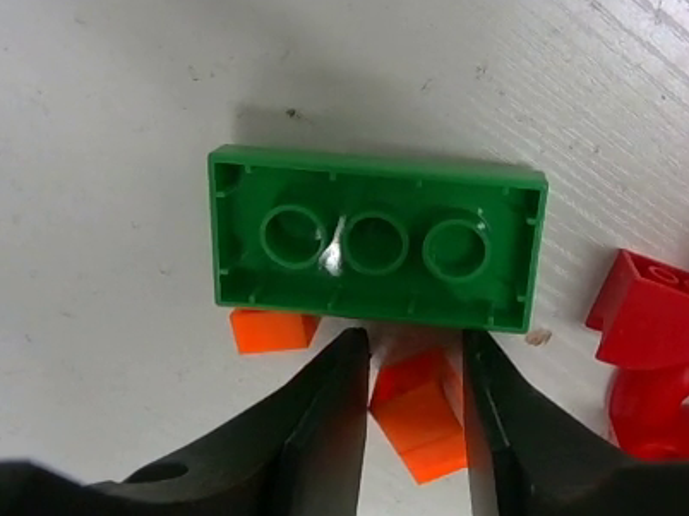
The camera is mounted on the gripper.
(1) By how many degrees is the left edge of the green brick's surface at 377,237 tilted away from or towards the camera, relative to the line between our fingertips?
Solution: Away by 2 degrees
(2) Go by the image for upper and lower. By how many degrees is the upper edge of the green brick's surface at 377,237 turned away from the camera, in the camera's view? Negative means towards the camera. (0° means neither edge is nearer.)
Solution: -21
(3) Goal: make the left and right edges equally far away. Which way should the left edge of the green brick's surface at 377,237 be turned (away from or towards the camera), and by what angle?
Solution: Turn it towards the camera by 7 degrees
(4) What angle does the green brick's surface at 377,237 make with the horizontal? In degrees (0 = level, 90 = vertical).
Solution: 2 degrees
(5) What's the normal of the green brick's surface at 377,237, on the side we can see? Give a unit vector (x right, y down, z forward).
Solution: x=-0.16, y=0.39, z=-0.91
